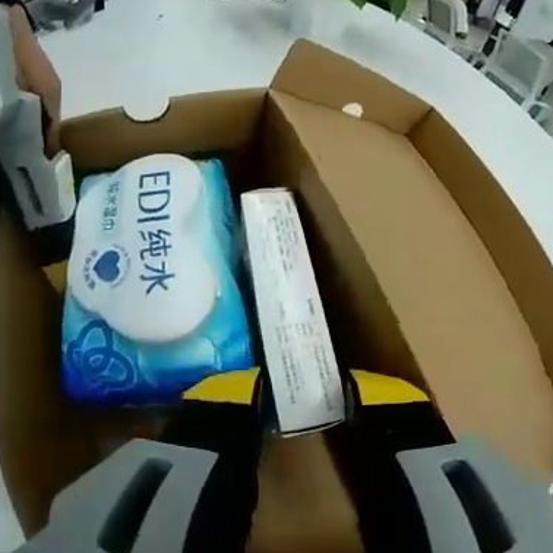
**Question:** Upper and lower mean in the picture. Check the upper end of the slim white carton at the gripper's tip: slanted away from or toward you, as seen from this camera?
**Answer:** away

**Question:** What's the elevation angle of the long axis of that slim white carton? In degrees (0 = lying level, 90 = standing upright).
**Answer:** 4 deg

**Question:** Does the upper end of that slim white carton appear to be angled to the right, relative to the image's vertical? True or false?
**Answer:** false

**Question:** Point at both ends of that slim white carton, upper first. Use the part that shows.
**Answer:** x=263, y=188 and x=316, y=430

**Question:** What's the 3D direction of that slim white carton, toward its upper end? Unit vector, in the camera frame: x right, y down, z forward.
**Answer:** x=-0.17, y=-0.85, z=0.50

